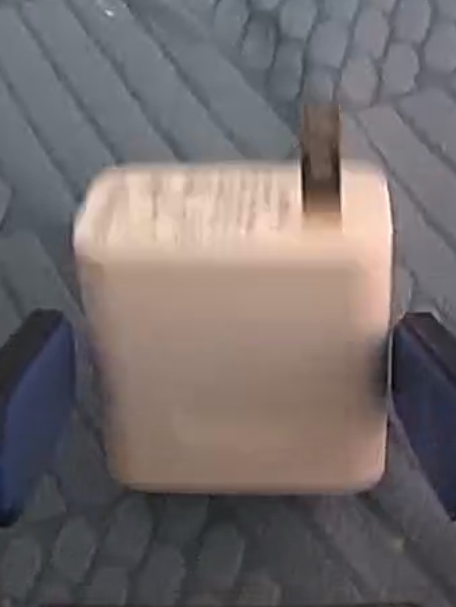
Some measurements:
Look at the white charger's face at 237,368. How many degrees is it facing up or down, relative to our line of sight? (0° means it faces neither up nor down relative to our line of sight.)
down by 32°

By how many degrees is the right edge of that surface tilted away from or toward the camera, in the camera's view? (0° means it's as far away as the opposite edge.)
toward by 4°

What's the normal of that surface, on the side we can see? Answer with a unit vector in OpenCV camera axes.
(-0.07, 0.48, -0.88)

